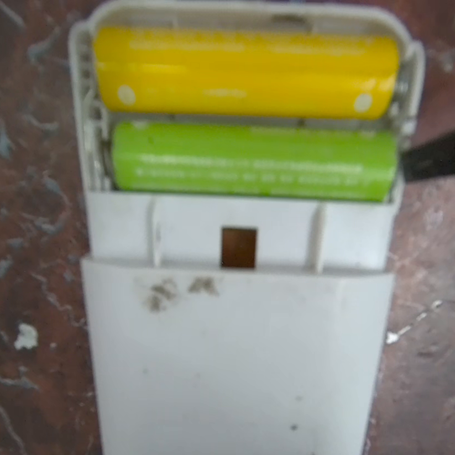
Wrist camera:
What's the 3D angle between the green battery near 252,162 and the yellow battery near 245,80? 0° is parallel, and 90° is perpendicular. 3°
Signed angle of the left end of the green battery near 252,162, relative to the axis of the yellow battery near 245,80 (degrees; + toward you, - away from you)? 0
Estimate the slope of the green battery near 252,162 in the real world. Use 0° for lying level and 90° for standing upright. 0°
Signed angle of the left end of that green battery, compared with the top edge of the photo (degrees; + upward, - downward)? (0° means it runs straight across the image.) 2
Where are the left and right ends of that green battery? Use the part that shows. 111,158 and 396,167
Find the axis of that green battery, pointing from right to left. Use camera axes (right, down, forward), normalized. [-1.00, -0.03, 0.02]
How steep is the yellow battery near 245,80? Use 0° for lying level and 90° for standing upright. 1°
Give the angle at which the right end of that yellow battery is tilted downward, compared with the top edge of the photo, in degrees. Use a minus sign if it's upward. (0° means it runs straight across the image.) 5
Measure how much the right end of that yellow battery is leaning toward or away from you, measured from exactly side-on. away from me by 1°
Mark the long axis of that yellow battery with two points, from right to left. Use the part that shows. 393,94 and 95,67
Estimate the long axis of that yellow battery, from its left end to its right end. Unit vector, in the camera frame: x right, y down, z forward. [1.00, 0.07, -0.01]
